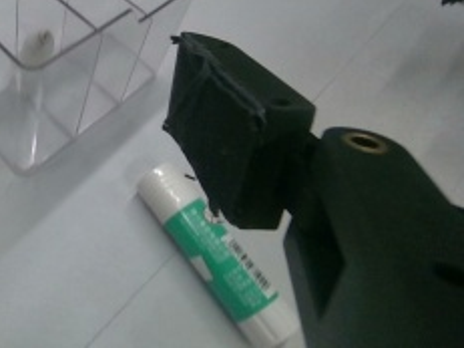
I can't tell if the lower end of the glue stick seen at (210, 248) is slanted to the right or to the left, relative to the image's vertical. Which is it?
right
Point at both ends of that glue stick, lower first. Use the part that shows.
(281, 343) and (151, 170)
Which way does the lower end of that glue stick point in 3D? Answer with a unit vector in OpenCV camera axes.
x=0.61, y=0.78, z=-0.12
